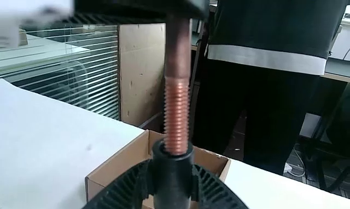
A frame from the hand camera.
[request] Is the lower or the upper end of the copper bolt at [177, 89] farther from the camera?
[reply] The lower end.
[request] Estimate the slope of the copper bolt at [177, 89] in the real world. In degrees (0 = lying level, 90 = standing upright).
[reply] 79 degrees.
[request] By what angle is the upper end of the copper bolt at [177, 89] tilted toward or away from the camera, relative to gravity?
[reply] 8 degrees away from the camera.
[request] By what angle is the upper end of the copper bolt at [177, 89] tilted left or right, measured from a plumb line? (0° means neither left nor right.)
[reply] 7 degrees left.
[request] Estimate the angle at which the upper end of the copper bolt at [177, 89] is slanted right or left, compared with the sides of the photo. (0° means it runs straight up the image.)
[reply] 0 degrees.
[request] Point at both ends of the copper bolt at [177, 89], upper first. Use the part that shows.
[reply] [177, 17] and [176, 155]
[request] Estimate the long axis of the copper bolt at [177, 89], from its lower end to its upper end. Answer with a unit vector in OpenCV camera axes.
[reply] x=0.00, y=-0.96, z=-0.27
